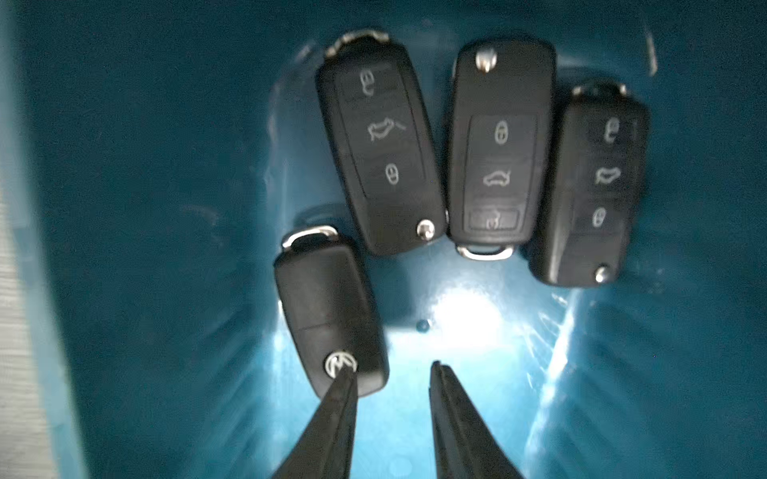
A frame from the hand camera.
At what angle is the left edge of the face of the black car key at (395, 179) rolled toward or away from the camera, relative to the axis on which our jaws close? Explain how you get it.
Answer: Normal (right, down, forward): [0.04, 0.30, -0.95]
Line between the fingertips: [1.00, 0.00, -0.02]
Result: Toward by 3°
